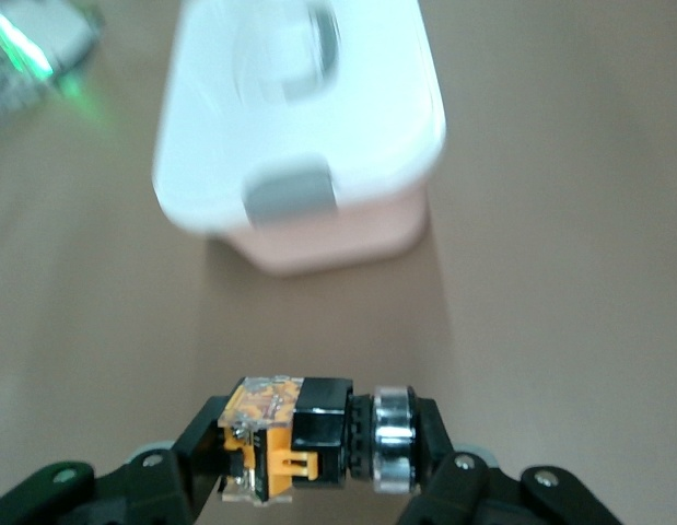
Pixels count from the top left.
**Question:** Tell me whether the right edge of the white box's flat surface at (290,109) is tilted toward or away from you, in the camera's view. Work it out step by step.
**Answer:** Normal (right, down, forward): x=-0.26, y=-0.41, z=-0.87
Result: Toward.

